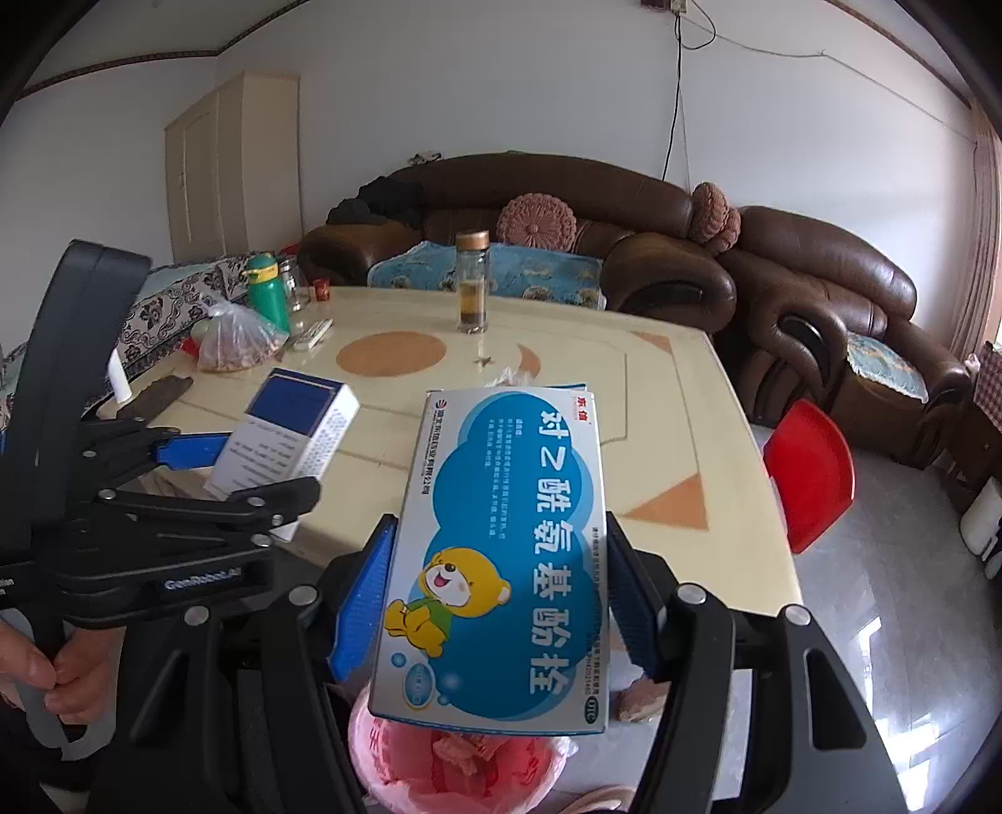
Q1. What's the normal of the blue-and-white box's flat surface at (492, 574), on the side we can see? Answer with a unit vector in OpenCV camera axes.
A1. [-0.06, -0.63, -0.78]

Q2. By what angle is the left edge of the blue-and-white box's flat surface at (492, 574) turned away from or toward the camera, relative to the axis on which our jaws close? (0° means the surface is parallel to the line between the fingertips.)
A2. away from the camera by 4°

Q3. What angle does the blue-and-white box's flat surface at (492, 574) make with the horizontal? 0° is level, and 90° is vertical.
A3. 19°

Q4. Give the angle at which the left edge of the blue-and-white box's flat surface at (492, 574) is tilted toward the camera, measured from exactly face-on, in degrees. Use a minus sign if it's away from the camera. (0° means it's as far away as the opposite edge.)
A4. -4

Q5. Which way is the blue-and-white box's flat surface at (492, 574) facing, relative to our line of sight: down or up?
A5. up

